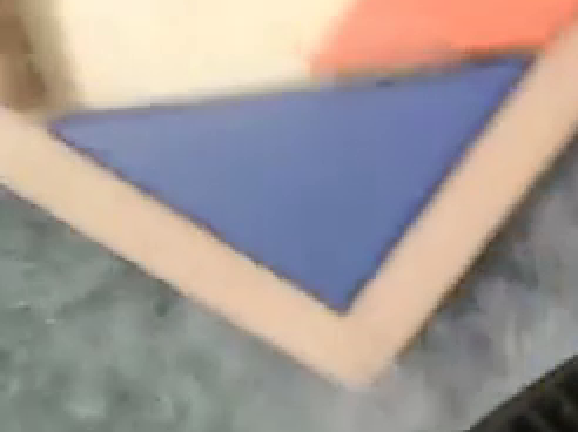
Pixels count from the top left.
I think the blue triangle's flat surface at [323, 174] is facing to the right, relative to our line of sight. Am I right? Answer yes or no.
No

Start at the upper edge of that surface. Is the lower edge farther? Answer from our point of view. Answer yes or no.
Yes

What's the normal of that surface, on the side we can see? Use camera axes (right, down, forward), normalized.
(-0.30, 0.27, -0.92)

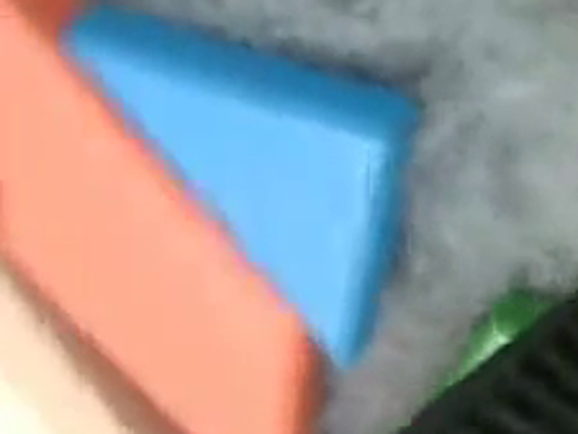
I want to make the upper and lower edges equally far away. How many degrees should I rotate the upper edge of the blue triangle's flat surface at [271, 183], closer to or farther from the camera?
Turn it 34 degrees farther from the camera

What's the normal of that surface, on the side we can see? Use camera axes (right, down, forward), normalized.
(-0.43, 0.52, -0.74)

